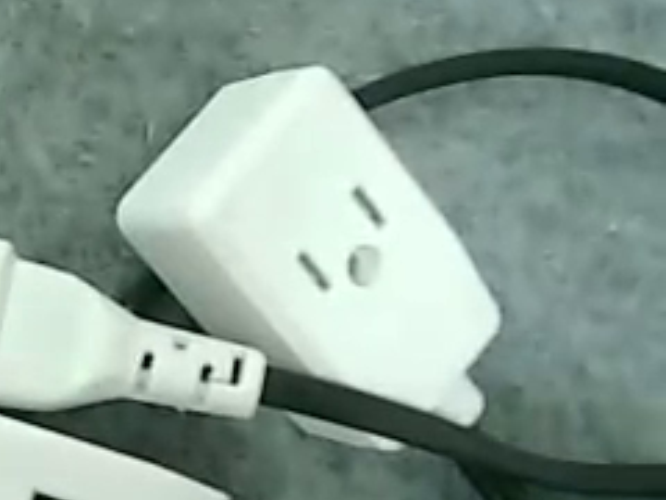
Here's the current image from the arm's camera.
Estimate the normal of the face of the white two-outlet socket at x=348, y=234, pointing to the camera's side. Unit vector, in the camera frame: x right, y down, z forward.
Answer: (0.65, 0.00, -0.76)
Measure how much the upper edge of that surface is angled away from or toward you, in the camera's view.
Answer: Away by 1 degree
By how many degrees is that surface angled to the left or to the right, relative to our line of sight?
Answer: Right by 41 degrees
